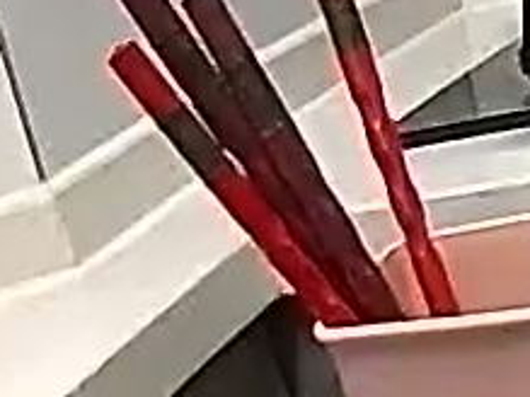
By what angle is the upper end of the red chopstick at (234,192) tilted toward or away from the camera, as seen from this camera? 1 degree toward
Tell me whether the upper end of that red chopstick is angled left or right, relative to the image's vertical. left
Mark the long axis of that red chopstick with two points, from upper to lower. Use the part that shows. (117,45) and (355,340)
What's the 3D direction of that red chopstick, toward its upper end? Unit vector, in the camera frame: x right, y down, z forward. (-0.64, -0.77, -0.03)
